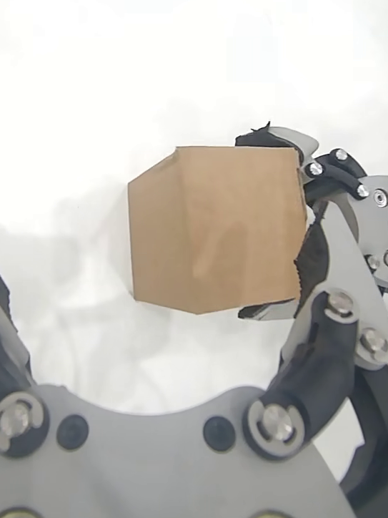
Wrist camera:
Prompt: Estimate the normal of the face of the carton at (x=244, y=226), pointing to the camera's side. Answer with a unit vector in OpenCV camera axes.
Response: x=0.38, y=0.03, z=-0.92

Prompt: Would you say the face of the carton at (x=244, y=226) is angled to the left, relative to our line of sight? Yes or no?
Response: No

